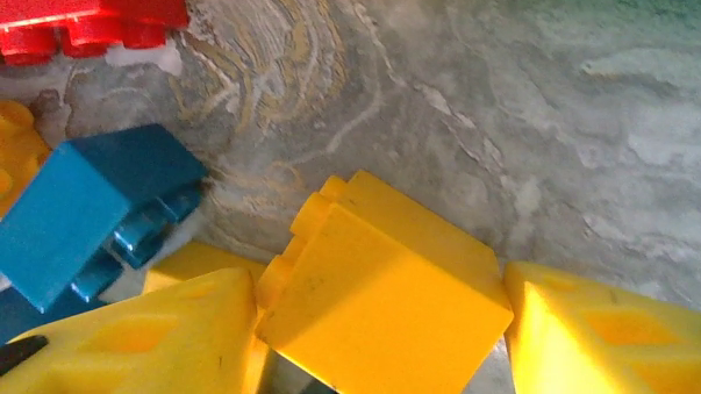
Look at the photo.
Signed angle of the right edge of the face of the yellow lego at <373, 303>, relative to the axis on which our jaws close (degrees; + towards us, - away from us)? 3
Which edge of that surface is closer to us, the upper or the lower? Upper
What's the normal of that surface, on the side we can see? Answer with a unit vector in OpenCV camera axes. x=-0.10, y=0.21, z=-0.97
